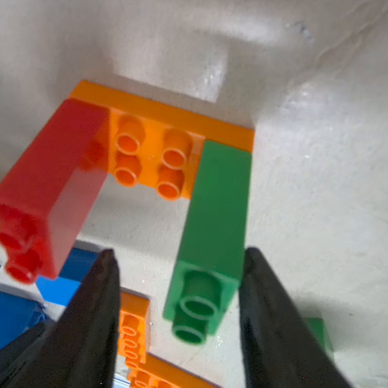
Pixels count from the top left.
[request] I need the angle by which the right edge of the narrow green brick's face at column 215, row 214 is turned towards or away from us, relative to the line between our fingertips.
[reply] 4 degrees away
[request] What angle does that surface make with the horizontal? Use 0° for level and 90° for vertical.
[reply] 86 degrees
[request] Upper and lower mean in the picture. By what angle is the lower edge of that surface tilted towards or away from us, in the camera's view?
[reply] 31 degrees towards
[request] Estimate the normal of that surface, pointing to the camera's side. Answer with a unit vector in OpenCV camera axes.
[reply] [0.11, -0.55, -0.83]
